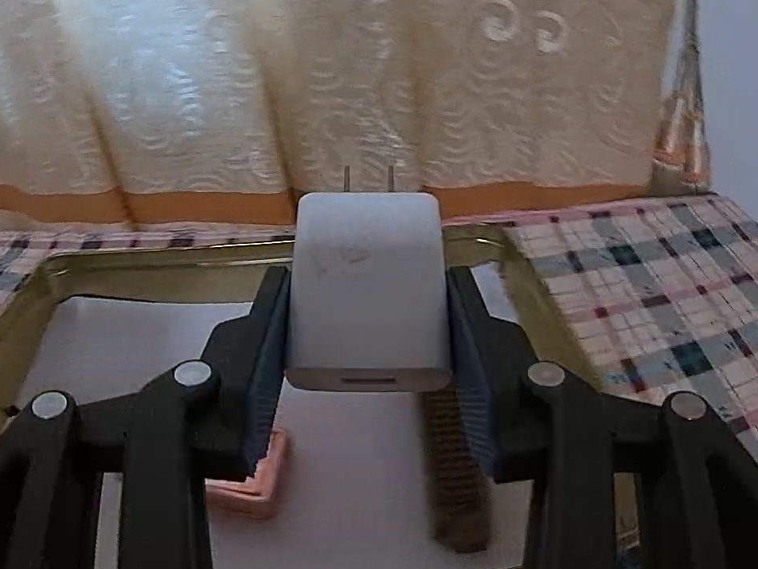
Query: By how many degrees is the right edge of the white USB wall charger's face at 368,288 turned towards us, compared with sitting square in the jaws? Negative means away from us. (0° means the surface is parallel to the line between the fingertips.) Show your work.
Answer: Normal (right, down, forward): (0.00, -0.46, -0.89)
Line between the fingertips: (1.00, 0.00, 0.03)
Result: 1
